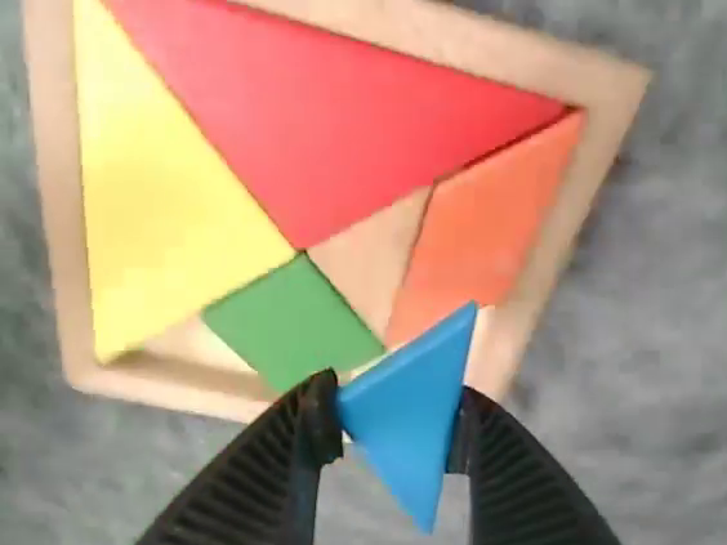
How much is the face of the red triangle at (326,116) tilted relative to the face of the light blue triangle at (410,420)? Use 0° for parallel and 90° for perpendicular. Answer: 14°
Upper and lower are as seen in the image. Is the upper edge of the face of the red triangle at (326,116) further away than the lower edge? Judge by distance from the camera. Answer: no
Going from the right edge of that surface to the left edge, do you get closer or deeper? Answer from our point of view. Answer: deeper
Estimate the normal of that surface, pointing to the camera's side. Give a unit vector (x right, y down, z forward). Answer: (-0.10, 0.51, -0.86)
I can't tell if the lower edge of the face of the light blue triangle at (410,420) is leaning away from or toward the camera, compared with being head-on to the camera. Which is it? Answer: away from the camera
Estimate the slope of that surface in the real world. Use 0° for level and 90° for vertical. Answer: 15°
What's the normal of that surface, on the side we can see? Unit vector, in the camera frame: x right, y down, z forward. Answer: (-0.08, 0.28, -0.96)
